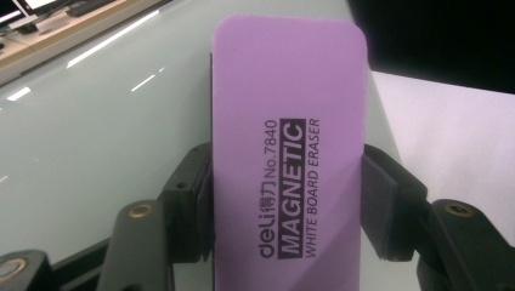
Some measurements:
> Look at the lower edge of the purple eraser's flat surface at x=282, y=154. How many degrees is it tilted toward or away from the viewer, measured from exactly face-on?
5° away from the viewer
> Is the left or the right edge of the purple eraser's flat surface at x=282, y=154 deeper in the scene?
the right edge
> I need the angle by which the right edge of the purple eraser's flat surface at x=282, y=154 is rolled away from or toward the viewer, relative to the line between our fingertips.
5° away from the viewer
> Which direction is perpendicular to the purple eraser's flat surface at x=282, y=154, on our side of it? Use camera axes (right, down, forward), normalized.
[0.09, 0.06, -0.99]
